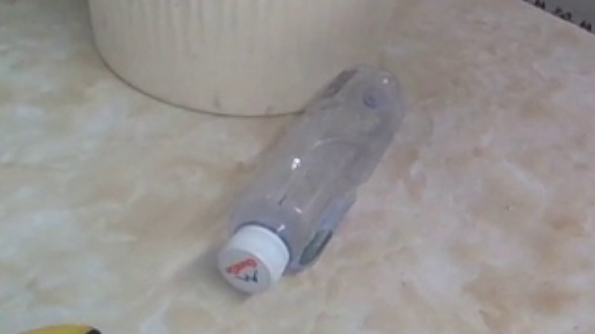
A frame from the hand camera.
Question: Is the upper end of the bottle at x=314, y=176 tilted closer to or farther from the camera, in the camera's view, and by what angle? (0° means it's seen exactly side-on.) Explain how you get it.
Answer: Ends: upper x=381, y=68; lower x=243, y=291
Axis, lower to upper (right, down, forward): x=0.39, y=-0.60, z=0.70
Result: 46 degrees farther from the camera

